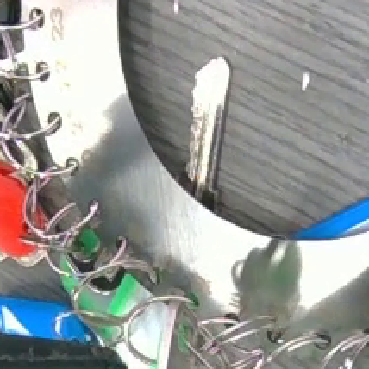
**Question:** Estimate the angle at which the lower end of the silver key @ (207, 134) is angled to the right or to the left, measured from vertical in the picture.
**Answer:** 6 degrees to the left

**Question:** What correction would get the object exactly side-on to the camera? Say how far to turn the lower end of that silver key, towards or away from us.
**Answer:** turn it 10 degrees towards us

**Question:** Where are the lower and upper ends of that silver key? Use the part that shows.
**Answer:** (200, 206) and (214, 56)

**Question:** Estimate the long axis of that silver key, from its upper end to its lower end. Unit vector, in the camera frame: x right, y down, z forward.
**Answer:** (-0.08, 0.97, 0.23)

